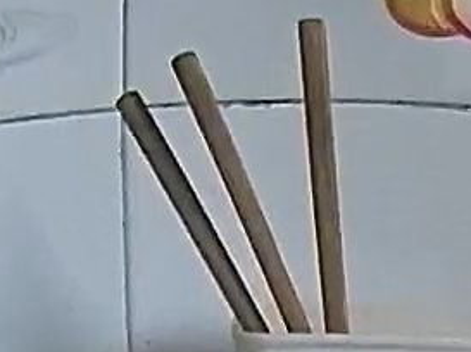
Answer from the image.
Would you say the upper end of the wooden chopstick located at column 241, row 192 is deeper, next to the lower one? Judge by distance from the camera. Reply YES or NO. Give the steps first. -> Ends: upper column 181, row 52; lower column 300, row 334
Axis, lower to upper (right, down, forward): x=-0.34, y=-0.84, z=-0.43
Result: NO
